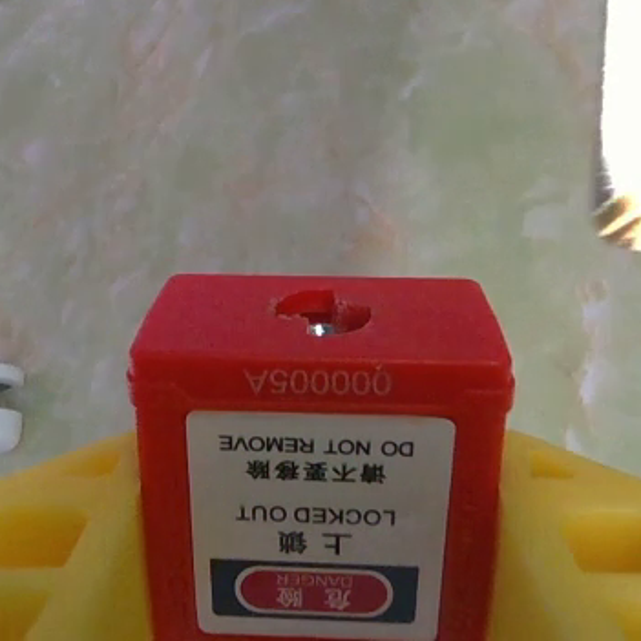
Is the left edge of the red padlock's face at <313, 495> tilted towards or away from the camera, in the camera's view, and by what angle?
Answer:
2° away from the camera
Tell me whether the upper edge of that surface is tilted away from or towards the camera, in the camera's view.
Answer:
Towards the camera
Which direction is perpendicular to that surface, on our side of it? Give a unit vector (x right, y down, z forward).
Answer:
x=-0.02, y=0.44, z=-0.90
